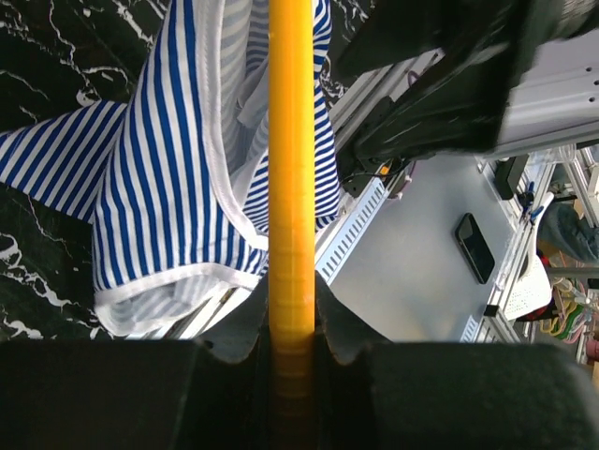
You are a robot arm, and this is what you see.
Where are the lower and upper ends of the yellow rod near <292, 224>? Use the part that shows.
<294, 445> and <289, 0>
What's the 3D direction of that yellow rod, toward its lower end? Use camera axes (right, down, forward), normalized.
x=0.01, y=1.00, z=-0.04
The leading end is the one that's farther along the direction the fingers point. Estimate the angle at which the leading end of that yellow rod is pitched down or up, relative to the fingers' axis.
39 degrees up
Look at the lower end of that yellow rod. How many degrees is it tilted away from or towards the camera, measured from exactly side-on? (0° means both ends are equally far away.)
3 degrees towards
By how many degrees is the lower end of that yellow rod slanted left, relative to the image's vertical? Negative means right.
-1
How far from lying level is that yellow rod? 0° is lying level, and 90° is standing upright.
3 degrees
